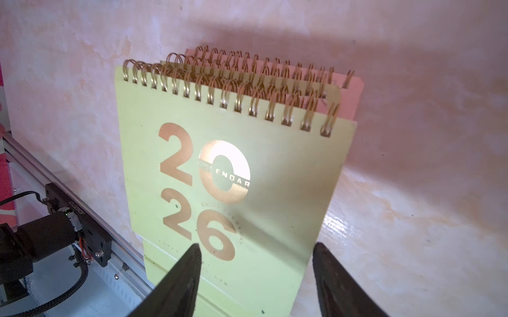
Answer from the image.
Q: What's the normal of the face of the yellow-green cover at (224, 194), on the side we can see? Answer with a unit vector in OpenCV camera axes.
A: [-0.38, 0.29, -0.88]
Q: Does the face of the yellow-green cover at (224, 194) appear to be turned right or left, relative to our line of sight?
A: Left
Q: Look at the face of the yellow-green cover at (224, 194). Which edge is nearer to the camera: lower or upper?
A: Upper
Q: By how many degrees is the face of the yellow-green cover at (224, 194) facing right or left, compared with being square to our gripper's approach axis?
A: Left by 22°
